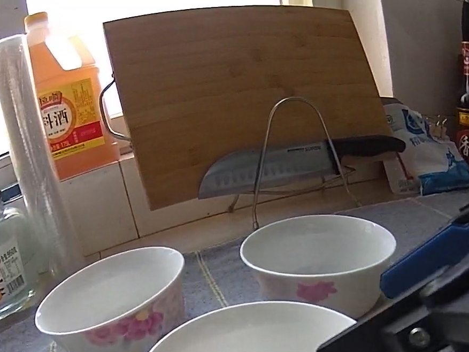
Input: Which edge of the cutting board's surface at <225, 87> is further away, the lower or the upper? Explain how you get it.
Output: Normal (right, down, forward): (0.32, -0.19, -0.93)
Result: Upper
